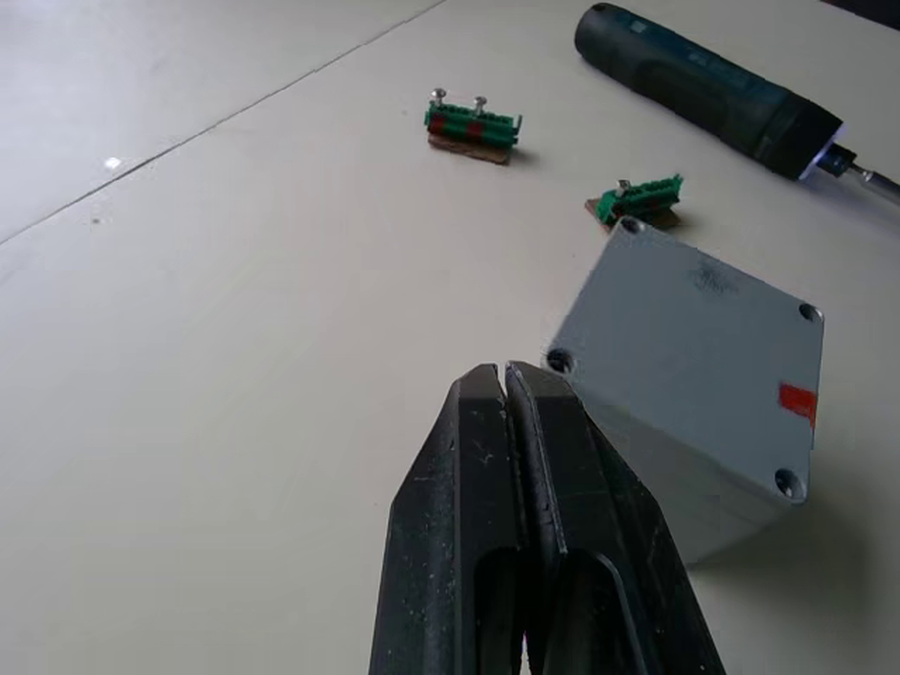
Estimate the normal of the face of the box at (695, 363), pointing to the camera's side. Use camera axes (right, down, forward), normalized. [0.17, -0.61, -0.77]
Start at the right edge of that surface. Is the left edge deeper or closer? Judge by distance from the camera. Closer
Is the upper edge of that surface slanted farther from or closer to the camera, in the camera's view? Farther
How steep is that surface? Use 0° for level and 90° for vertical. 2 degrees
